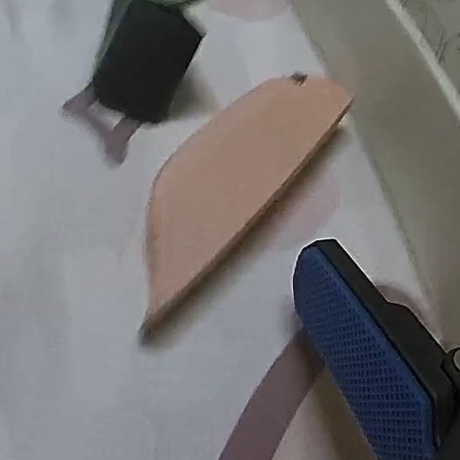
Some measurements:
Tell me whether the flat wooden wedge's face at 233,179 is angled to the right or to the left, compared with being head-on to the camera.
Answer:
to the right
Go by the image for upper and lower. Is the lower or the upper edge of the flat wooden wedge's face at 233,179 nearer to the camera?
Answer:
the lower edge
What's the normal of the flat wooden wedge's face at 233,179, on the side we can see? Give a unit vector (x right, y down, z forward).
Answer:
[0.27, -0.43, -0.86]
